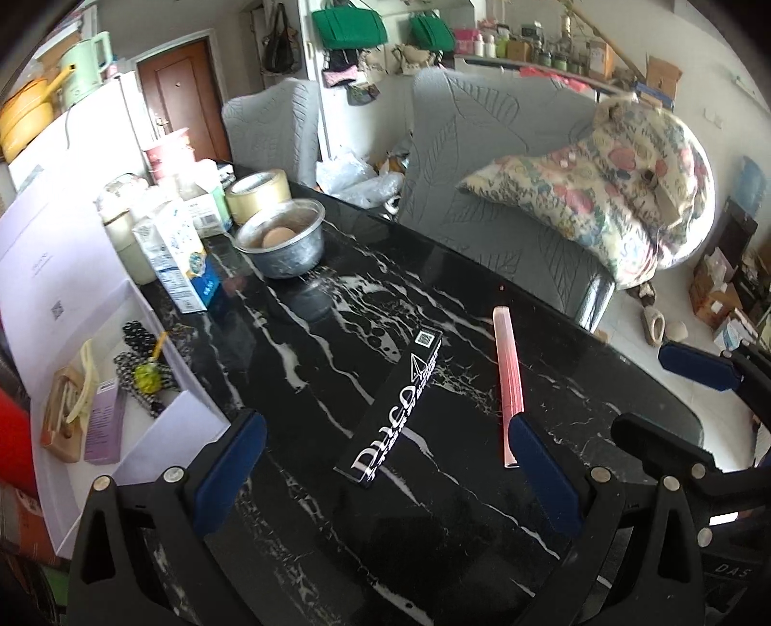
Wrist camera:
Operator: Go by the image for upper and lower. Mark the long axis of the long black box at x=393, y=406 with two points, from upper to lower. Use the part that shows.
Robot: x=433, y=328 and x=351, y=481
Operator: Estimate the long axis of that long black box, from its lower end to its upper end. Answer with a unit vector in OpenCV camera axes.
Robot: x=0.45, y=-0.70, z=0.55
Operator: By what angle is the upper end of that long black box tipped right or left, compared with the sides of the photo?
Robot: right by 28 degrees
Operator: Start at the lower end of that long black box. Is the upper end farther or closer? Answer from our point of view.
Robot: farther
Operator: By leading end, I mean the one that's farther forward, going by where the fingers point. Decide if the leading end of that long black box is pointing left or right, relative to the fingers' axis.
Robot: right
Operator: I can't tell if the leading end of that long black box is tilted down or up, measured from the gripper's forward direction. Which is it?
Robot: up
